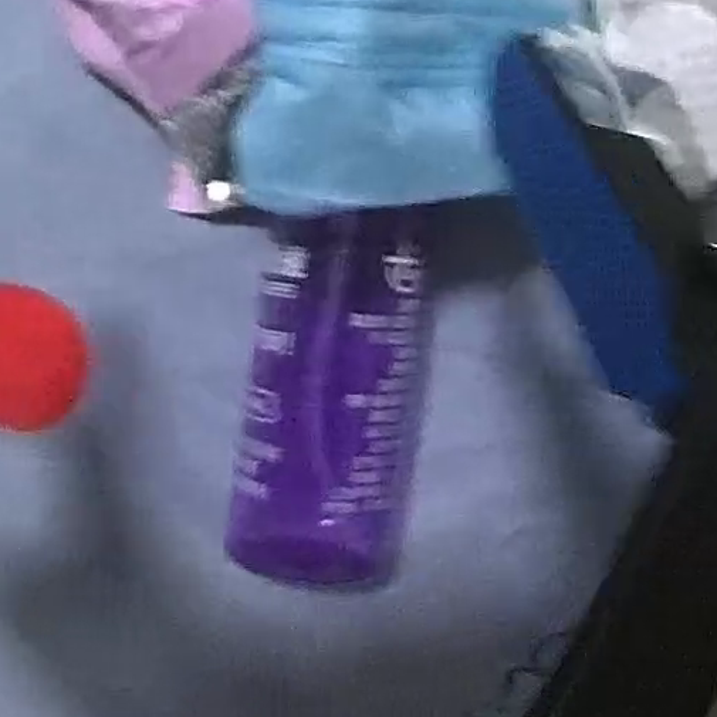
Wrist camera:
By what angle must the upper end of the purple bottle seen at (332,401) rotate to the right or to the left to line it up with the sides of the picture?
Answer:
Turn it left by 7°
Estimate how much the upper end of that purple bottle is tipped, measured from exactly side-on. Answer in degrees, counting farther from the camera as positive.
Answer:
-13
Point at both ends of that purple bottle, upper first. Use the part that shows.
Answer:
(351,208) and (306,589)
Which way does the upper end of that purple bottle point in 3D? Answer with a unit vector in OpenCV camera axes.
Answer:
(0.08, -0.98, -0.17)
